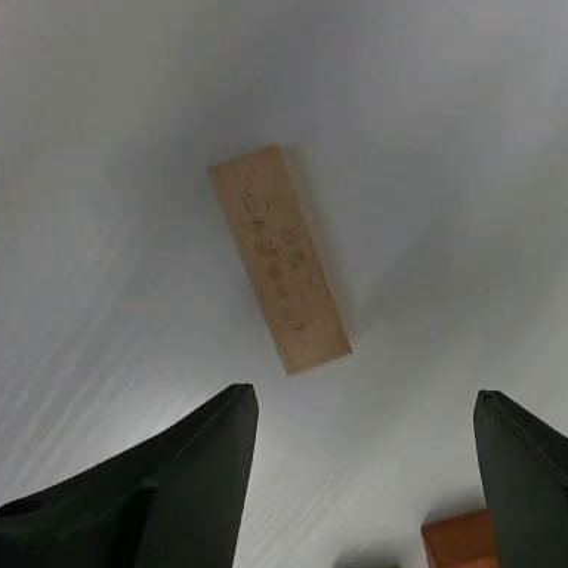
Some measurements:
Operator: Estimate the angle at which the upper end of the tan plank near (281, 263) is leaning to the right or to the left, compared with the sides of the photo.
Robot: left by 18°
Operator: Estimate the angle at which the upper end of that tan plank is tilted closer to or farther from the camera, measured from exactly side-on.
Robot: closer by 3°
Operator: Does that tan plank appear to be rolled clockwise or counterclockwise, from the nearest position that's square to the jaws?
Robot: CCW
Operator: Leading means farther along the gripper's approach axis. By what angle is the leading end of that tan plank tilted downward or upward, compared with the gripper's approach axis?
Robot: up by 53°
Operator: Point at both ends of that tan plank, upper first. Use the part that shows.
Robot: (245, 154) and (316, 366)
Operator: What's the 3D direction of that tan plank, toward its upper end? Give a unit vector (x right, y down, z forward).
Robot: x=-0.31, y=-0.95, z=-0.09
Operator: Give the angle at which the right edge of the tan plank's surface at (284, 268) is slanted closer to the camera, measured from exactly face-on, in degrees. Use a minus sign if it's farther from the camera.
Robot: 3
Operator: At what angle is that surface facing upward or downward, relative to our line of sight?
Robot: down by 5°
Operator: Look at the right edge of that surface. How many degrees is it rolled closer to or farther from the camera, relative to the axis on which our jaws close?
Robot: farther by 5°
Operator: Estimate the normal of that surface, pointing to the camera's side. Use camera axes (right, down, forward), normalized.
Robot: x=-0.05, y=0.11, z=-0.99
